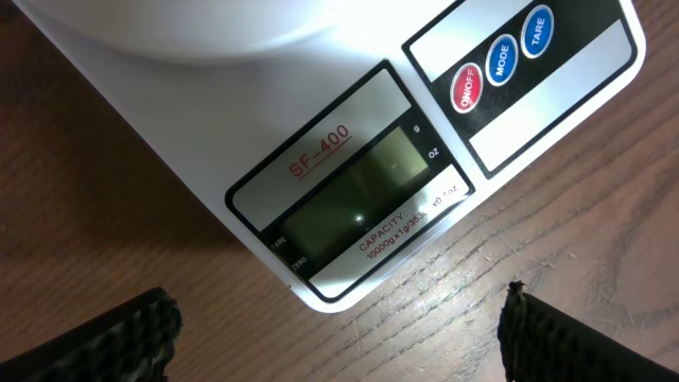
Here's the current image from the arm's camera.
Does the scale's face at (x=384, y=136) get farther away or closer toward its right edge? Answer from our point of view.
farther away

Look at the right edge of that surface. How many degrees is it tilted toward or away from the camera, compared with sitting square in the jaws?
9° away from the camera

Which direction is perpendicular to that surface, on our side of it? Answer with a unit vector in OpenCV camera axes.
x=0.15, y=0.25, z=-0.96

